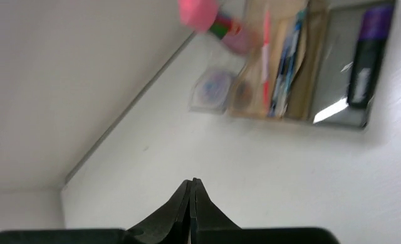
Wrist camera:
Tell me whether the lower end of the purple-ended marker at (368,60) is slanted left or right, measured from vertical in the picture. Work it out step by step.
Ends: lower (356,109); upper (382,3)
Result: Left.
